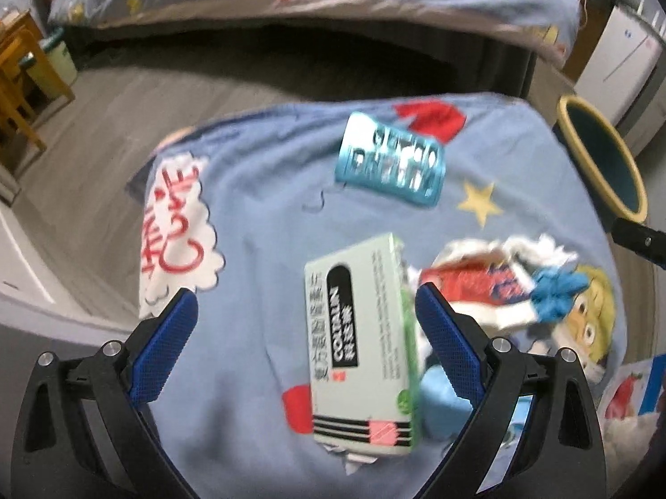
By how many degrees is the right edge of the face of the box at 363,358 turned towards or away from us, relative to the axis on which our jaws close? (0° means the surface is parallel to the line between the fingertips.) Towards by 46 degrees
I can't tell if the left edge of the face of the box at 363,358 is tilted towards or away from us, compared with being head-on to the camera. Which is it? Away
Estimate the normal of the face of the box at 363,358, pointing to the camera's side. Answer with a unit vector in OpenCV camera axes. x=-0.64, y=-0.25, z=-0.72
